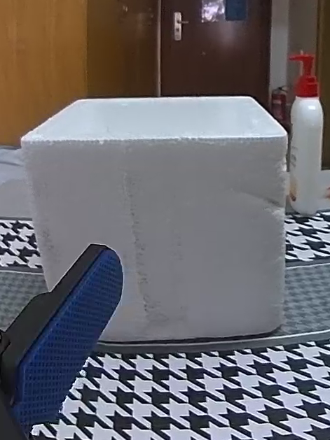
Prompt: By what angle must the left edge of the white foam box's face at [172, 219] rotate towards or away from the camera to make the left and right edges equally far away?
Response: Turn it towards the camera by 1 deg.

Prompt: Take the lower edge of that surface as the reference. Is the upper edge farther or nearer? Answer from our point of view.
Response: Nearer.

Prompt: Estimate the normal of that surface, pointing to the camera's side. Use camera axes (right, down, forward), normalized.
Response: x=-0.03, y=0.42, z=-0.91

